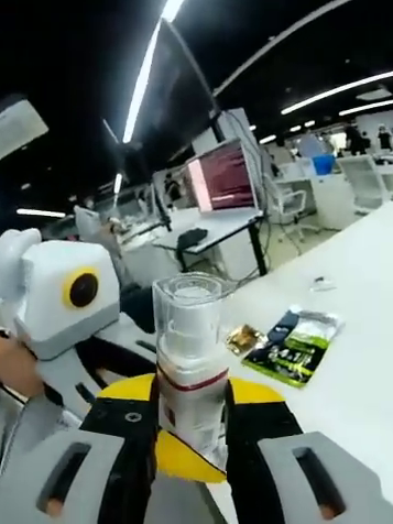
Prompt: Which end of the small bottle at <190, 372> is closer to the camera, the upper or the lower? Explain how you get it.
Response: Ends: upper <183, 274>; lower <197, 467>
Axis, lower to upper (right, down, forward): [-0.05, -0.98, -0.19]
Result: upper

